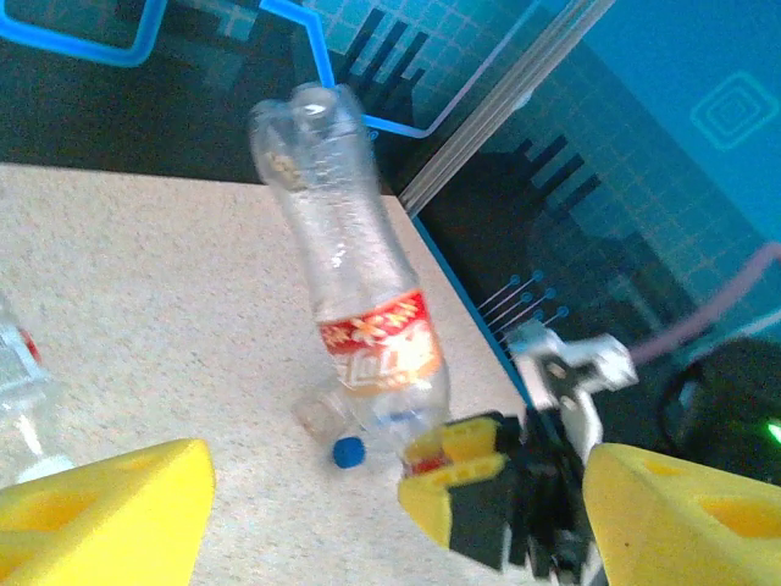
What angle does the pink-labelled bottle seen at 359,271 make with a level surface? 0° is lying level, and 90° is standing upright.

23 deg

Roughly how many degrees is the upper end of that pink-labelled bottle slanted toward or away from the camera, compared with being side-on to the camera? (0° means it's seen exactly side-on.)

toward the camera by 2 deg

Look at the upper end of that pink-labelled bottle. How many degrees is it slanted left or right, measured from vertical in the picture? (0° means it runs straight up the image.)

left by 20 deg

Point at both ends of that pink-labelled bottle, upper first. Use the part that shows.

294,88 and 422,446

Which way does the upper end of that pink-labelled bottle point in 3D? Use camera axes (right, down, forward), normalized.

x=-0.33, y=-0.94, z=-0.10

